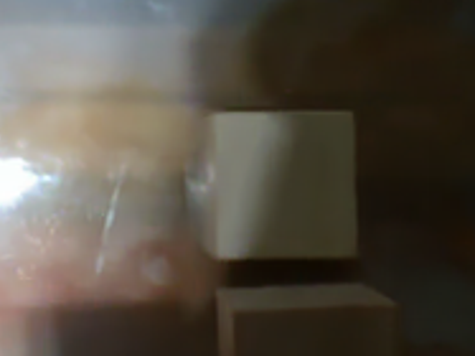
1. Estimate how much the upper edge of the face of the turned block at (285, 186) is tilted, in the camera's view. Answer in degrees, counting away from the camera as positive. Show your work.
Normal (right, down, forward): x=0.11, y=0.02, z=-0.99
Result: -2
